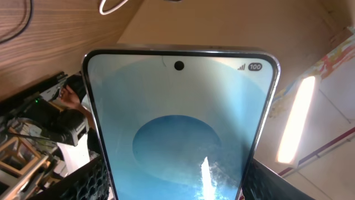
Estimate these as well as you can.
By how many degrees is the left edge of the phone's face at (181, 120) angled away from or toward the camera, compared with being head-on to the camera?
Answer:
Away from the camera by 1°
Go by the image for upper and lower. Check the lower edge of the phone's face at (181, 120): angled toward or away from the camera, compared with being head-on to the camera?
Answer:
Away from the camera
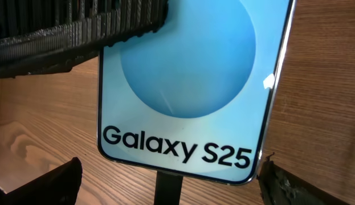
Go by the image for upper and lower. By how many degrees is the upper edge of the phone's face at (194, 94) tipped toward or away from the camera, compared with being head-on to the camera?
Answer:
Toward the camera by 4°
